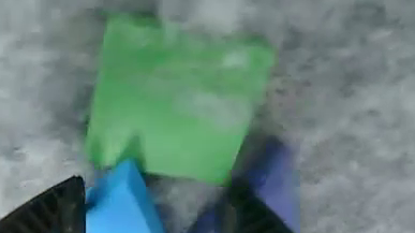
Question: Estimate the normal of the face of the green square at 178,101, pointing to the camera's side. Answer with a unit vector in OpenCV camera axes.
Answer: x=0.16, y=0.50, z=-0.85

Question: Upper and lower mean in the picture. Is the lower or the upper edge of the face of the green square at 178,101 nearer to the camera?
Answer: upper

